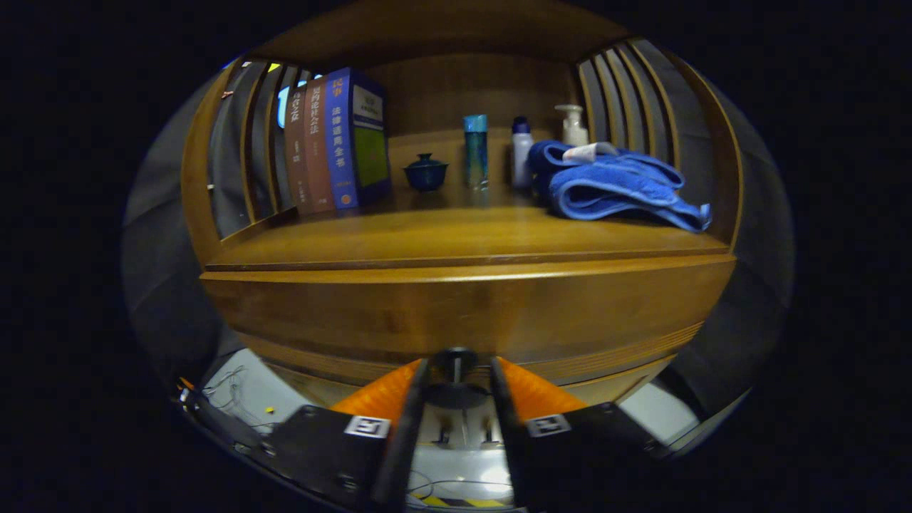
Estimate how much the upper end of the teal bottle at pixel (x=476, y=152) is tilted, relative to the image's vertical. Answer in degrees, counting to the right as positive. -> 0
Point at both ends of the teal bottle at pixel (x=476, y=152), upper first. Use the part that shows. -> (x=475, y=115) and (x=476, y=191)
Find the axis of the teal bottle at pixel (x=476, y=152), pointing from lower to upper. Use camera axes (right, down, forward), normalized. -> [-0.03, -0.82, -0.57]
